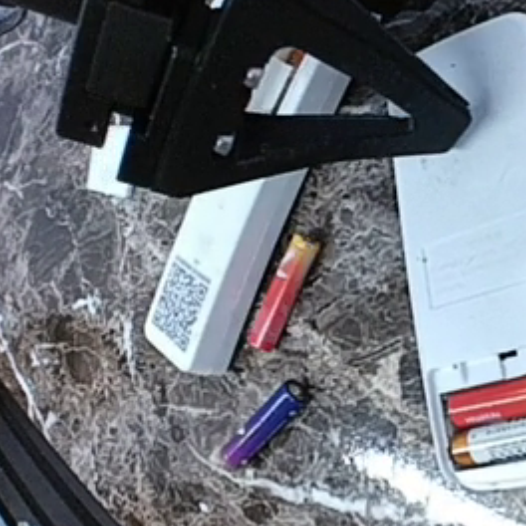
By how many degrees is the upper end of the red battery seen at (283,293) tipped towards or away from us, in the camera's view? Towards by 13°.
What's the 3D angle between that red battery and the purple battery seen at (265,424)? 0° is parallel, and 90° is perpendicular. 23°.
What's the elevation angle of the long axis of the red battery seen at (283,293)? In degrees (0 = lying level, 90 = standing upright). 0°.
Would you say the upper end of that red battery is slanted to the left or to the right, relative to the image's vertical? Right.
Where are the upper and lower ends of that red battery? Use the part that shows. (308,238) and (258,350)
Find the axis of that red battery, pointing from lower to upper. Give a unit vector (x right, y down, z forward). x=0.41, y=-0.89, z=-0.20
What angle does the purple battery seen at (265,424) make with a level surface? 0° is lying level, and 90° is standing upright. 2°.
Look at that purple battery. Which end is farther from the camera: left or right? Left.
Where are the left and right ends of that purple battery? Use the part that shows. (226,463) and (304,386)
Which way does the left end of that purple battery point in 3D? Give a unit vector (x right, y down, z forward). x=-0.61, y=0.65, z=0.45
